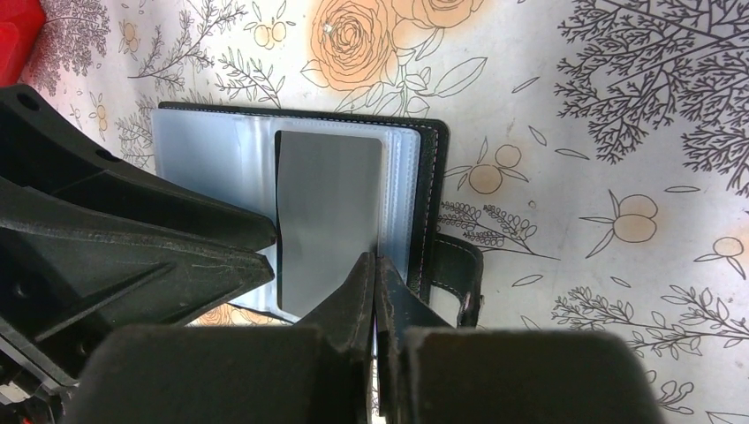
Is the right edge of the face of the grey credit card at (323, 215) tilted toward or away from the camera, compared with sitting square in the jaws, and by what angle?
28 deg toward the camera

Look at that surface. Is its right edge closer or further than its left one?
Closer

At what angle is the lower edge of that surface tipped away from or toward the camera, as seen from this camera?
13 deg away from the camera

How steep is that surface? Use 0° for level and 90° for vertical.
0 deg

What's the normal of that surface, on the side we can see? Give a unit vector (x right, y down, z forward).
x=-0.49, y=0.17, z=-0.85

